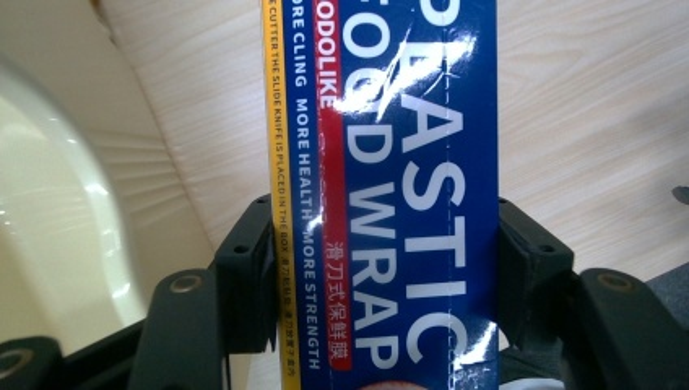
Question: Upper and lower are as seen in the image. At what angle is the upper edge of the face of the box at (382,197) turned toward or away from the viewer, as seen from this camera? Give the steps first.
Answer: Normal (right, down, forward): x=0.04, y=0.06, z=-1.00
Result: 4° toward the viewer

